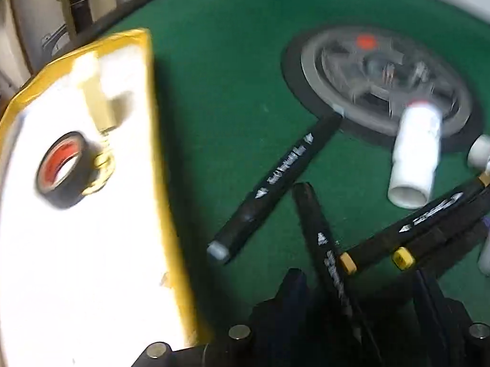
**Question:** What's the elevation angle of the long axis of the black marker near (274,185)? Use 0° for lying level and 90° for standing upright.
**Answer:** 1°.

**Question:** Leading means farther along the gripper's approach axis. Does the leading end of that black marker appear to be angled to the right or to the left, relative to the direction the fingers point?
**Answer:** Right.

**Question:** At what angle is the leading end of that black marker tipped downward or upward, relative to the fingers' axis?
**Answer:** 35° up.

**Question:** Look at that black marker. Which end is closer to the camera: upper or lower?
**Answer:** Lower.

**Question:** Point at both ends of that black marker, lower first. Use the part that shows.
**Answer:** (215,259) and (338,113)

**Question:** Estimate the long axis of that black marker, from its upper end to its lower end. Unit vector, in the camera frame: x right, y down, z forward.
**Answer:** (-0.62, 0.67, -0.42)

